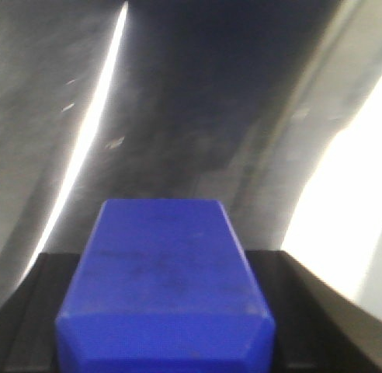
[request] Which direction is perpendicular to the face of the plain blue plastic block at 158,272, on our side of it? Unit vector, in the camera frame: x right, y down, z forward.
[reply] x=0.01, y=-0.93, z=-0.36
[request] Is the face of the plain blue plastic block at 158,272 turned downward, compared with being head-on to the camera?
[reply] Nope
